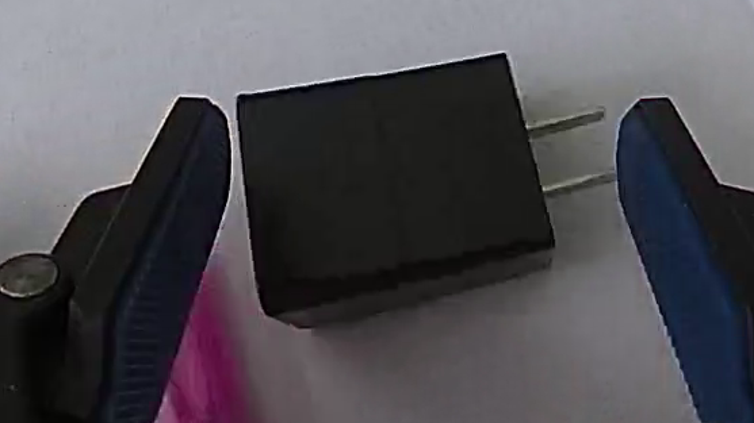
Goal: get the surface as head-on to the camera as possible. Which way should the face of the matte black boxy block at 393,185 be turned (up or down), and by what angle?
Turn it down by 14°.

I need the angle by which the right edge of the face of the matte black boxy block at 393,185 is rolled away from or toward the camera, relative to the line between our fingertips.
Toward the camera by 3°.

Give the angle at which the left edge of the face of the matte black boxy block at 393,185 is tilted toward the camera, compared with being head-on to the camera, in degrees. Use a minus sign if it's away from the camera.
-5

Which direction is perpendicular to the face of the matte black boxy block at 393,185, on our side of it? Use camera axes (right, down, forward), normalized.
[-0.10, -0.20, -0.97]

